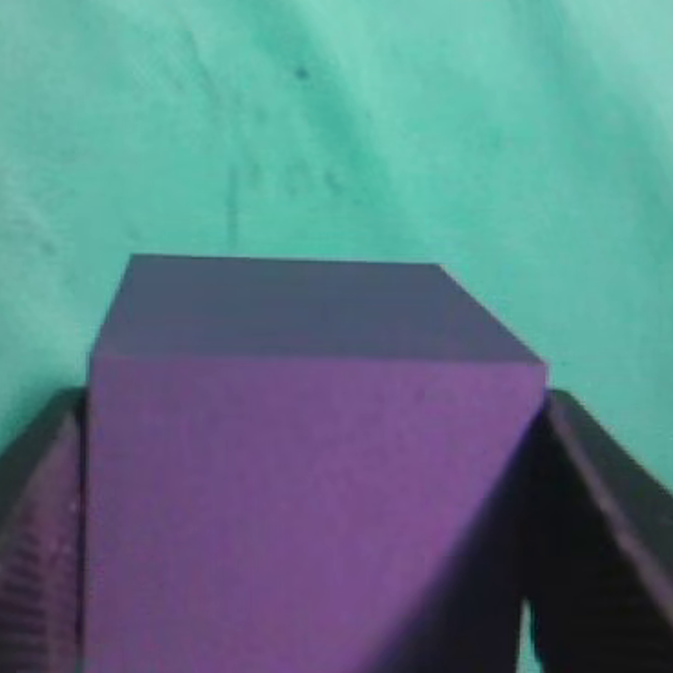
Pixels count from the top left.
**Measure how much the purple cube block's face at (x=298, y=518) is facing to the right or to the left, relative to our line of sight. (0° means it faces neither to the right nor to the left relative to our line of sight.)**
right by 7°

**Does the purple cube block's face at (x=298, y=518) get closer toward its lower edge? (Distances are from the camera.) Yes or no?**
no

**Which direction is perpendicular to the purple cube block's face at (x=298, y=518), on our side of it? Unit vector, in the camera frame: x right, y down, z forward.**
x=0.15, y=0.27, z=-0.95

